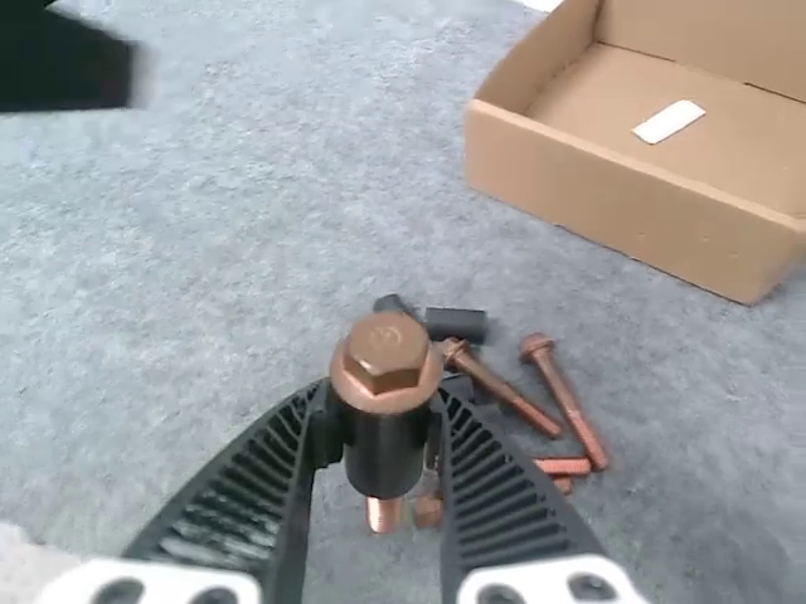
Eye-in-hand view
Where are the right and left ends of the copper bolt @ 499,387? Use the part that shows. 559,435 and 442,343
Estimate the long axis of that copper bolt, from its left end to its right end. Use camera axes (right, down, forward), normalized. (0.74, 0.58, -0.34)
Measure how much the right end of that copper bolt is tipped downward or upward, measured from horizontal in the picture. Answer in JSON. {"direction": "down", "degrees": 38}
